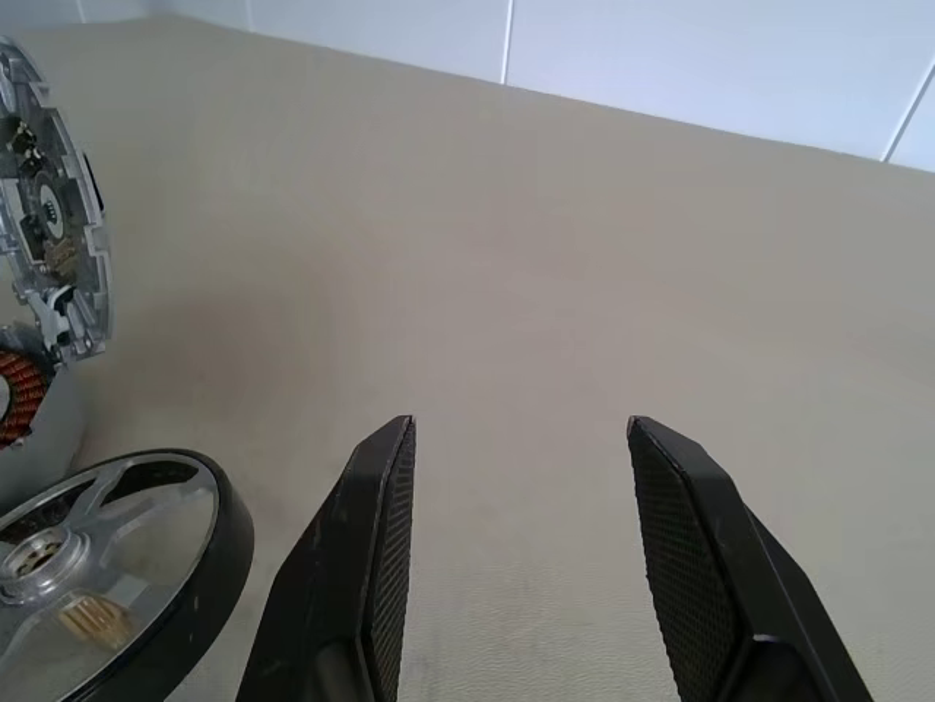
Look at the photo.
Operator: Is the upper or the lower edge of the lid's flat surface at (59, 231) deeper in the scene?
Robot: The lower edge
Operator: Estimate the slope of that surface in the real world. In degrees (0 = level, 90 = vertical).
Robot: 78°
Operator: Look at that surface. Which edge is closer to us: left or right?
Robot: The right edge
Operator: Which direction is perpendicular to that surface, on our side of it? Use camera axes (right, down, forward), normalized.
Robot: x=-0.53, y=0.32, z=-0.79
